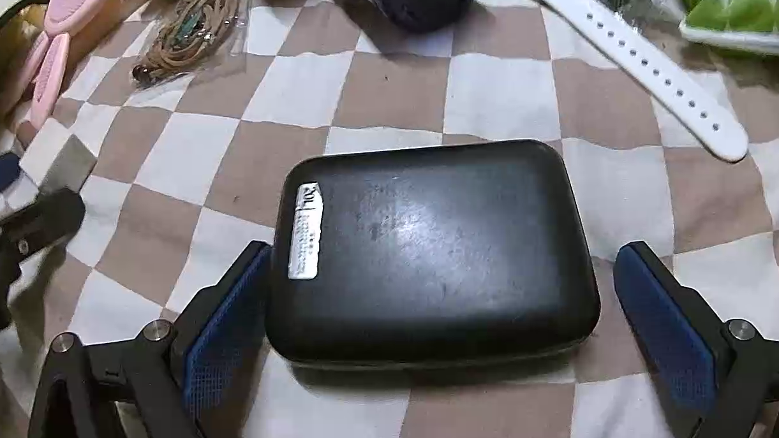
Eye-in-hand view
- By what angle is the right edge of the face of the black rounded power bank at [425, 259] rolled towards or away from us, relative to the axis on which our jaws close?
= 2 deg towards
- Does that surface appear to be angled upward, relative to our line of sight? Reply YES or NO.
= YES
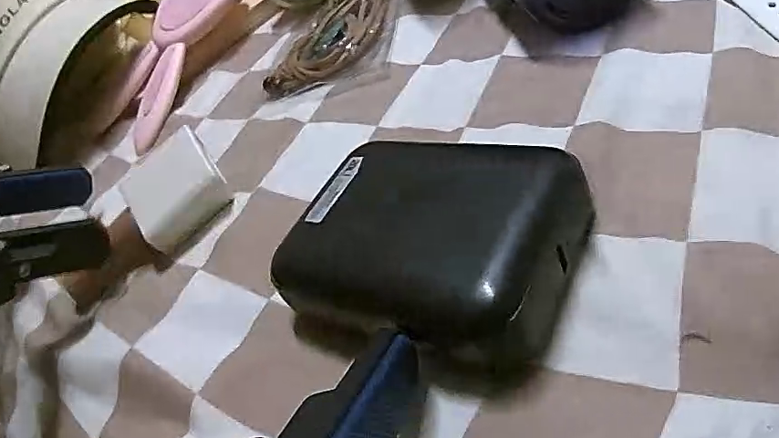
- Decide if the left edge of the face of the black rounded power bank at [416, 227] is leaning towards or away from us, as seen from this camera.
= away
